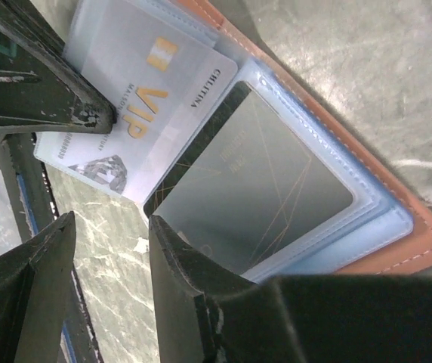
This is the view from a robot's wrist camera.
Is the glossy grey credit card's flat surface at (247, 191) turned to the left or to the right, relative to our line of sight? Left
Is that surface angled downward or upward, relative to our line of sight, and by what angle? 14° down
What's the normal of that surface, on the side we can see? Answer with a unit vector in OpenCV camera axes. x=-0.62, y=0.19, z=-0.76
